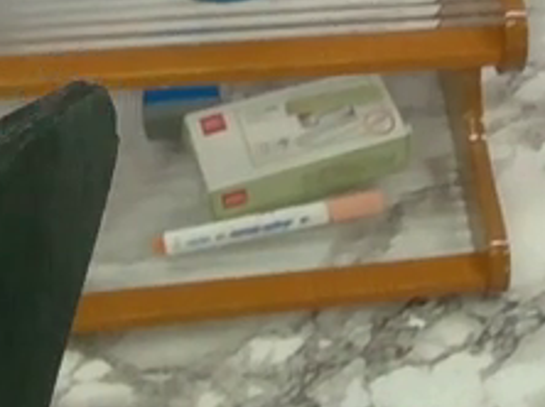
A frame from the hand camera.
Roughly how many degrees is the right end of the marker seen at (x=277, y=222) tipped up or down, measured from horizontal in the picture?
12° up
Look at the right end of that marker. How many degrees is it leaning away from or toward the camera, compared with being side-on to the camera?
4° away from the camera
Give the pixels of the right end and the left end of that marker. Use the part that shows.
(x=390, y=199) and (x=158, y=247)
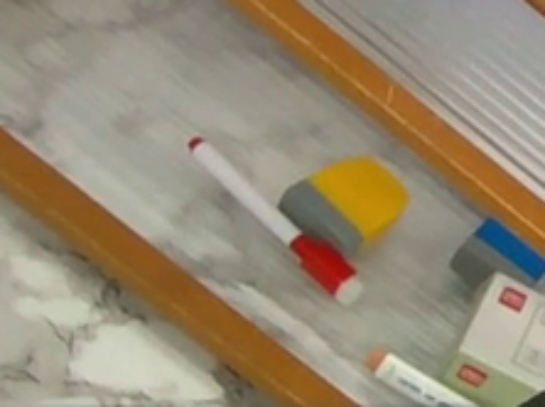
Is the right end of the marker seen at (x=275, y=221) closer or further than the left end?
Closer
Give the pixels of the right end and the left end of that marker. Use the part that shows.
(x=358, y=296) and (x=188, y=142)
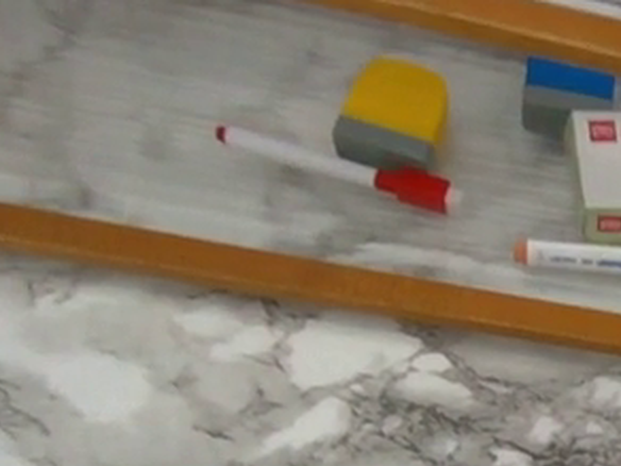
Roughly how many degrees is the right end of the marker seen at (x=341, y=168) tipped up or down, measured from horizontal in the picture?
16° down
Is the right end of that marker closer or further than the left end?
Closer
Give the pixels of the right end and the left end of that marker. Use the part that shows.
(x=455, y=200) and (x=215, y=133)
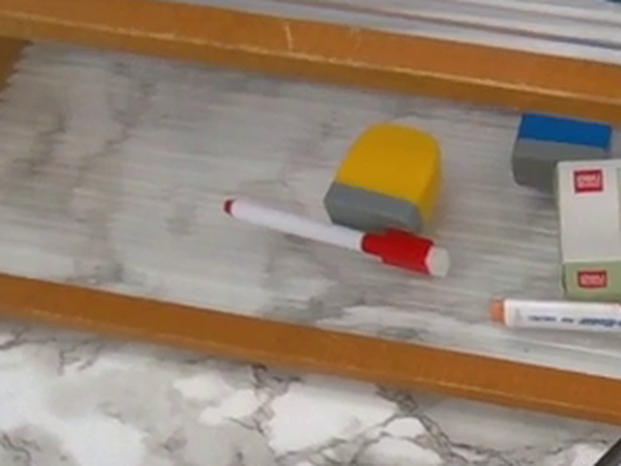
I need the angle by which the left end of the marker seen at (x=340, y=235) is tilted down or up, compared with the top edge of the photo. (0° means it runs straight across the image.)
14° up
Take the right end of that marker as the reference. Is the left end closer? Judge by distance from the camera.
No
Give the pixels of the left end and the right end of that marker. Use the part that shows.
(x=223, y=207) and (x=449, y=262)
